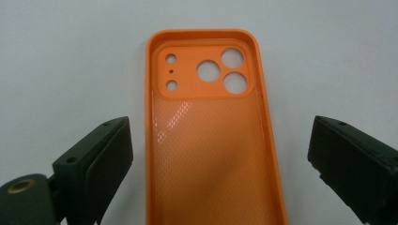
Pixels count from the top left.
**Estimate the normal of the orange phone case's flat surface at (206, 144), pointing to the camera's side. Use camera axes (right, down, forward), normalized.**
[0.08, -0.28, -0.96]

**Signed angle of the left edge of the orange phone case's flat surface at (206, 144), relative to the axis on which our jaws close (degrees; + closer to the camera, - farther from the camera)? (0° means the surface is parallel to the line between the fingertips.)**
5

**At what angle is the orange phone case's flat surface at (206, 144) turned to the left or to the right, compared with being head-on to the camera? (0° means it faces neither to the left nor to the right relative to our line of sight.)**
right by 6°

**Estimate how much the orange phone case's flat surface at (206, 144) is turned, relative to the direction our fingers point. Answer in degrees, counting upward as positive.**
34

